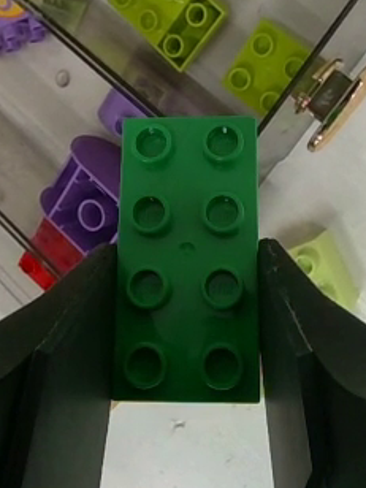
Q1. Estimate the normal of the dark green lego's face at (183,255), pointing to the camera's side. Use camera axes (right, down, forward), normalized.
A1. (-0.07, -0.12, -0.99)

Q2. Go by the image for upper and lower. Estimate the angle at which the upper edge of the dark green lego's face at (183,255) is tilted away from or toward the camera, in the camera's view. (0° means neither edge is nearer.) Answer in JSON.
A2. {"direction": "away", "degrees": 6}

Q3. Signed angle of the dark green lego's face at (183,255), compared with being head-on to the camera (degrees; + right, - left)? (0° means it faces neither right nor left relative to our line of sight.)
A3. -4

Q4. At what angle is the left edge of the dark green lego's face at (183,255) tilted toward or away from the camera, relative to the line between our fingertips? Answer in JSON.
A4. {"direction": "away", "degrees": 1}

